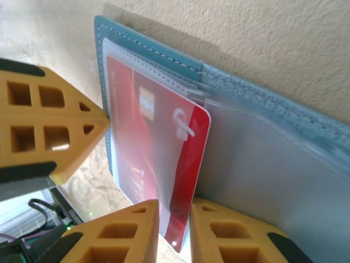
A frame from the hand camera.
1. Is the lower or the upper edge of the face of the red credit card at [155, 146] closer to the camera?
upper
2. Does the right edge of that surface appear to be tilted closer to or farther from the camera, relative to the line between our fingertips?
closer
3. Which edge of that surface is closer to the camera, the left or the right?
right
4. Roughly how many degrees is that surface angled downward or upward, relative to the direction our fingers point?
1° down
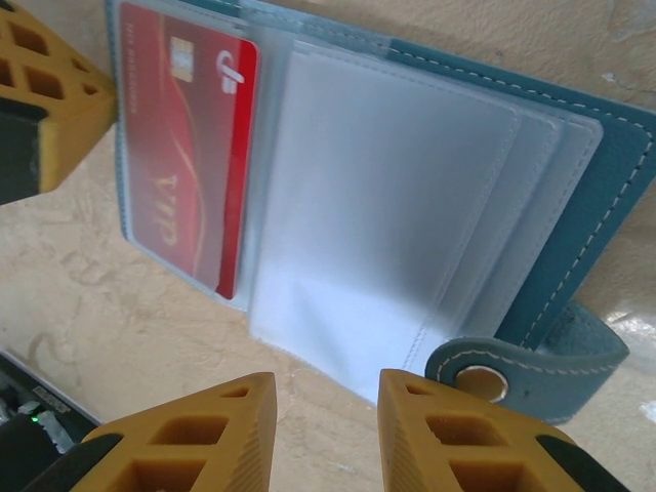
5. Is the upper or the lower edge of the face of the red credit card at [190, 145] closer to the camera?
upper
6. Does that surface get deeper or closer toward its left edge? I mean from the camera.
deeper
